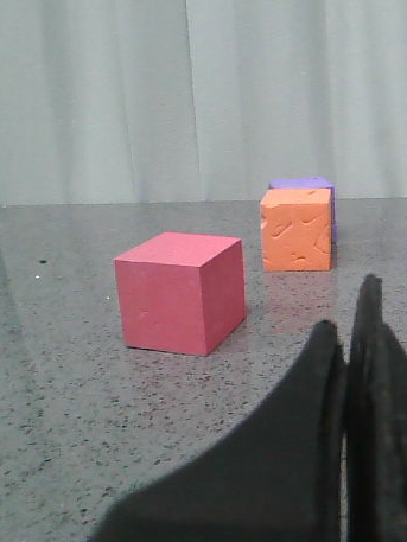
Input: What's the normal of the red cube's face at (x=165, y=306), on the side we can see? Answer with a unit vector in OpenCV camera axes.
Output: (-0.47, 0.33, -0.82)
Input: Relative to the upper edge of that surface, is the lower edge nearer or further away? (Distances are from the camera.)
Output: Further away
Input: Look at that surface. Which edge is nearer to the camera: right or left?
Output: The right edge
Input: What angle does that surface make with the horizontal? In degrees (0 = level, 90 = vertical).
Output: 90°
